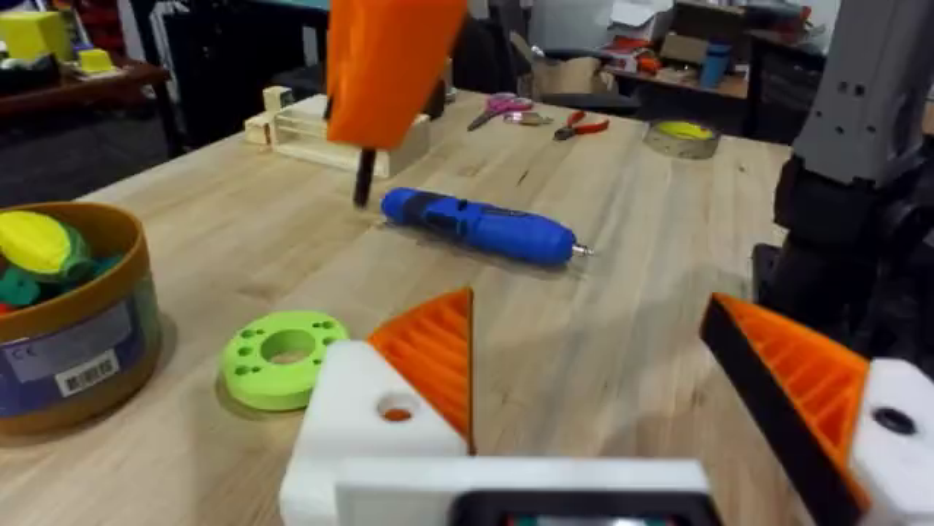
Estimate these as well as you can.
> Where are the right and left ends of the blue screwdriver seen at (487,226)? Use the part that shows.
(593,253) and (382,200)
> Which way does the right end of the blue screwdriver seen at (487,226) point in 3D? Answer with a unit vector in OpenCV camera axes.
x=0.90, y=0.26, z=-0.36
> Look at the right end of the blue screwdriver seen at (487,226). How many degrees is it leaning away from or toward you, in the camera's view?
21° toward
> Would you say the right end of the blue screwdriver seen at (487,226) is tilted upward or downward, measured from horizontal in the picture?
down
